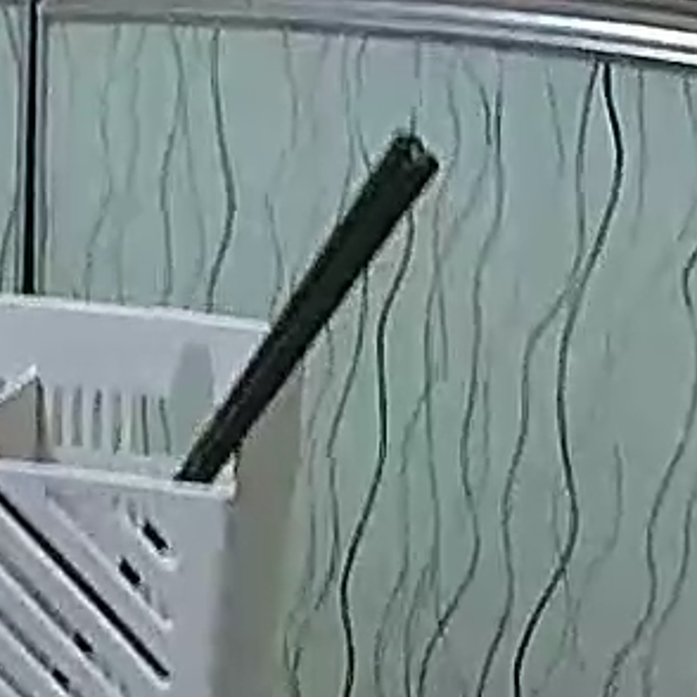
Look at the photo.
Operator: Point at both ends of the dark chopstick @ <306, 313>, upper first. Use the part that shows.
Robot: <424, 140> and <187, 486>
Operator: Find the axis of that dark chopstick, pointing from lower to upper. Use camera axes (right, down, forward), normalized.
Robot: (0.52, -0.73, -0.45)
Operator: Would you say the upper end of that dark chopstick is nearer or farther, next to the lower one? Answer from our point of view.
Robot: nearer
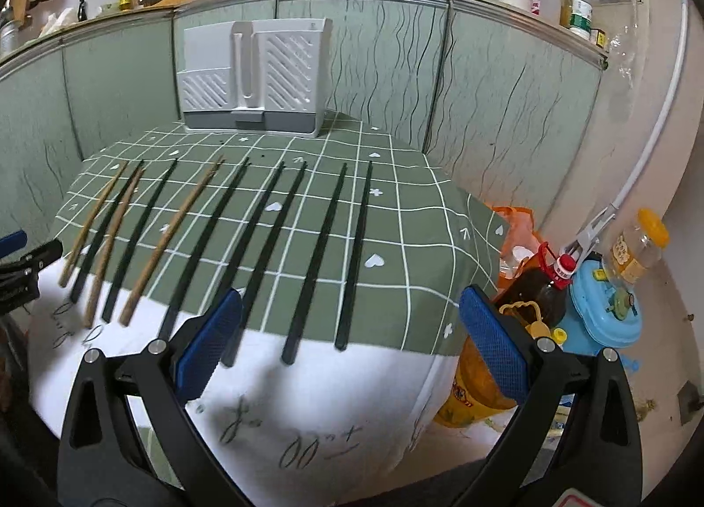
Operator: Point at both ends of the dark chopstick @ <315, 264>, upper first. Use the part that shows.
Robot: <346, 163> and <286, 364>
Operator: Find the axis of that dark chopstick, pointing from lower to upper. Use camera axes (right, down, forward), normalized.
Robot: (0.13, -0.72, 0.68)
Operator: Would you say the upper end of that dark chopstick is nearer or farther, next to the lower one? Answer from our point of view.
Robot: farther
